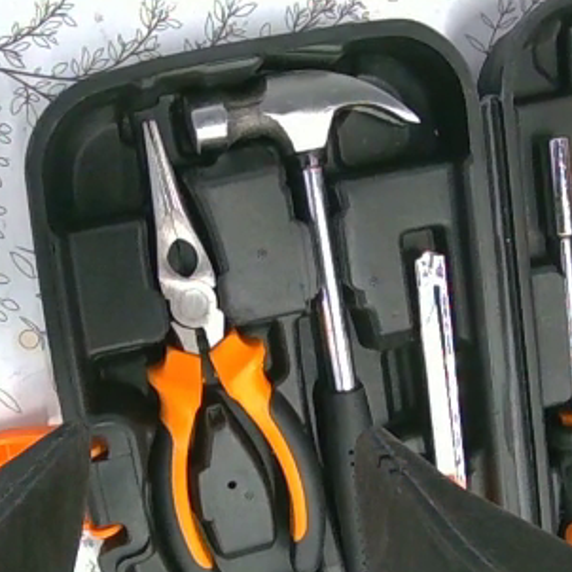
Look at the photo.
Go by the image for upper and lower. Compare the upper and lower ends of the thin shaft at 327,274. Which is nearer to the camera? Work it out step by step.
Ends: upper 310,154; lower 344,391
Axis, lower to upper (right, down, forward): (-0.16, -0.96, -0.22)
Result: upper

